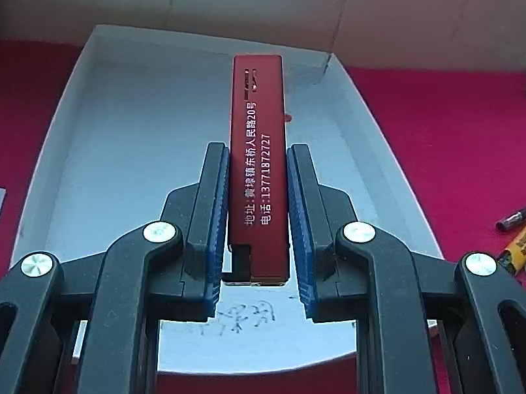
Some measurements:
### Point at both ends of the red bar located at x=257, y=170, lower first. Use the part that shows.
x=258, y=286 and x=255, y=54

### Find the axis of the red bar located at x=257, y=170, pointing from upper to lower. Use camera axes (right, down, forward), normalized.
x=0.02, y=0.93, z=-0.38

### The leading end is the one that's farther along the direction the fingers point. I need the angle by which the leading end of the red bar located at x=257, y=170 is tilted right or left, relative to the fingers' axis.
0 degrees

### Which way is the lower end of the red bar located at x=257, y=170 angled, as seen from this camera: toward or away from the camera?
toward the camera

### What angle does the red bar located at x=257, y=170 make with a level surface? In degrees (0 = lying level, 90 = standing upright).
17 degrees

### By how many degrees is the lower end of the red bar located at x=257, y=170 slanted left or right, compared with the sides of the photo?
right by 1 degree

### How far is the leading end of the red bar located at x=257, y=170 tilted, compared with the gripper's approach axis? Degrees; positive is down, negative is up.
-34

